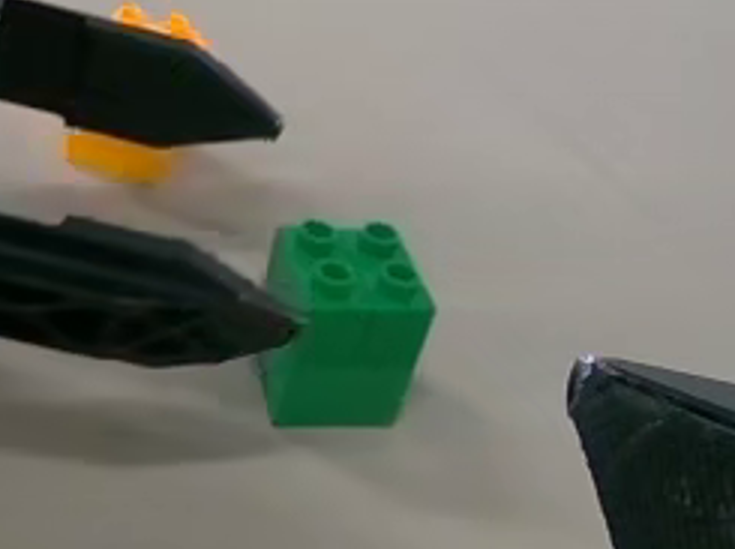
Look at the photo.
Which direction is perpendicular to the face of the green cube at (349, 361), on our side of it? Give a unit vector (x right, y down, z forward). [0.34, 0.60, -0.72]
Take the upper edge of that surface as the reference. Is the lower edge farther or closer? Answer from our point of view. Farther
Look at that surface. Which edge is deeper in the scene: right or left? Right
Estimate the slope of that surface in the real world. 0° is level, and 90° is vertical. 89°
